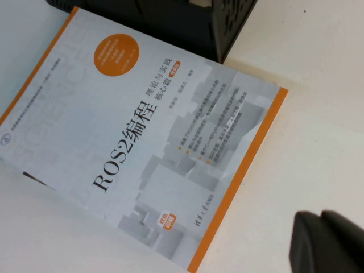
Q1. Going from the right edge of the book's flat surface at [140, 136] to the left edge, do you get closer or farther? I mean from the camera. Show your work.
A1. Normal (right, down, forward): x=-0.18, y=-0.32, z=-0.93
Result: farther

